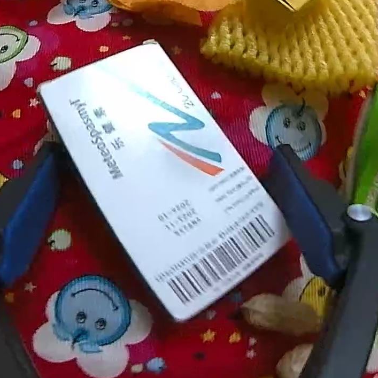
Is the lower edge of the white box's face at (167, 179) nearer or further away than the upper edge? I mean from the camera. nearer
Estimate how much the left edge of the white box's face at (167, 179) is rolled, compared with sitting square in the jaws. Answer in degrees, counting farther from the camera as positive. -6
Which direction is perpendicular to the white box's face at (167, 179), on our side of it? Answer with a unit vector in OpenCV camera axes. x=0.17, y=-0.22, z=-0.96
